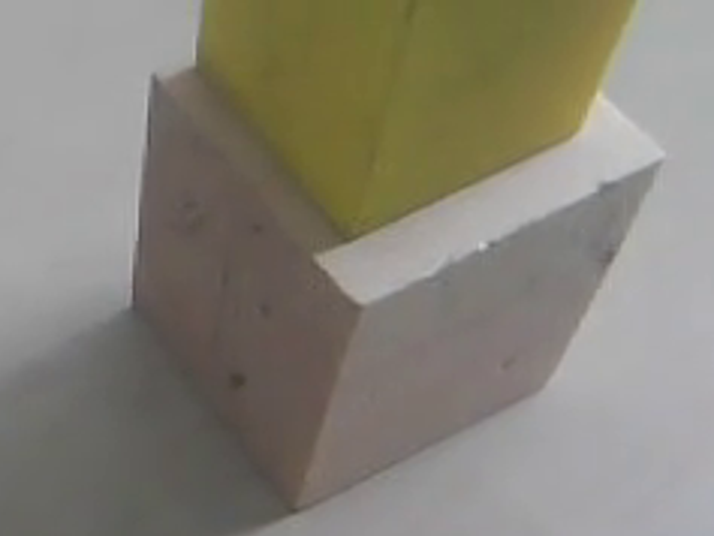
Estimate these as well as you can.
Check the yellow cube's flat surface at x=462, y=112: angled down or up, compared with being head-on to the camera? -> down
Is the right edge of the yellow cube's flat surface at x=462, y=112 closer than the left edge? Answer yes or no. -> no
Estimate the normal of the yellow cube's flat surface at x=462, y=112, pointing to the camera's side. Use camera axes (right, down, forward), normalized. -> x=0.57, y=0.66, z=-0.49
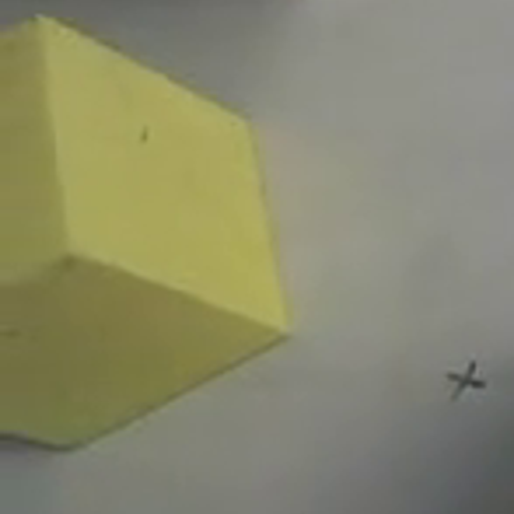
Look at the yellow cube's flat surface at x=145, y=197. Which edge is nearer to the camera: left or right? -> left
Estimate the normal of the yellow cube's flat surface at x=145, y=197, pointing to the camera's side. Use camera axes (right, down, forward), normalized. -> x=0.76, y=-0.43, z=-0.50
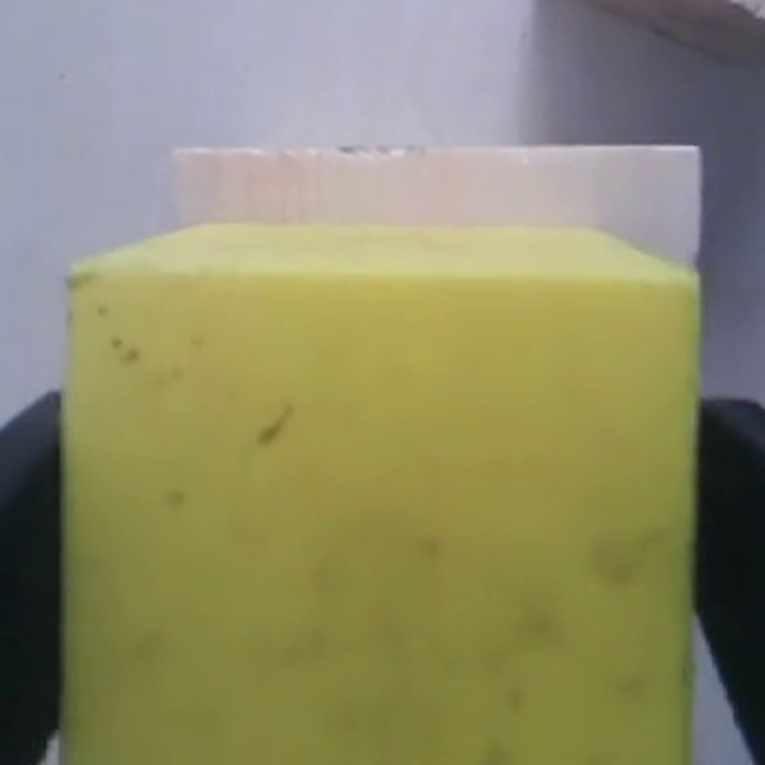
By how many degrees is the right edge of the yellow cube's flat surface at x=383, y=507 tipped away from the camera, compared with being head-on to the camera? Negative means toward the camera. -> 1
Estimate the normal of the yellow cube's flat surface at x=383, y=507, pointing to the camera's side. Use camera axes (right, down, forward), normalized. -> x=0.01, y=0.10, z=-1.00
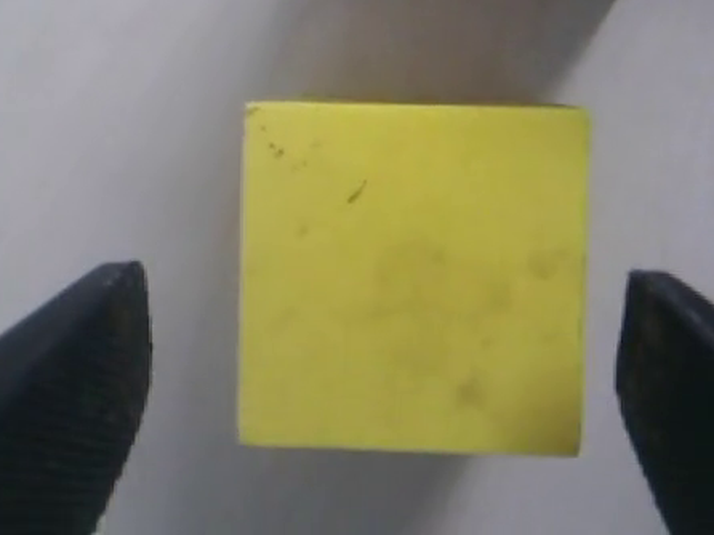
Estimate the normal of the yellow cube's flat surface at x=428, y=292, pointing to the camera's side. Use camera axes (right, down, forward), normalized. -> x=-0.09, y=0.19, z=-0.98
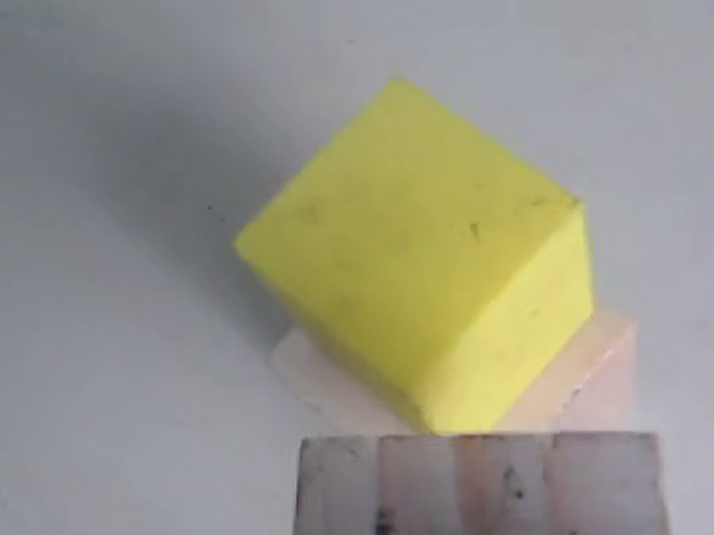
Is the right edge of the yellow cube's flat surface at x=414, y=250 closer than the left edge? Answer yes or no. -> yes
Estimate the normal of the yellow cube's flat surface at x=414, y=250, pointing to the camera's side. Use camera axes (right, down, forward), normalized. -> x=-0.27, y=-0.43, z=-0.86
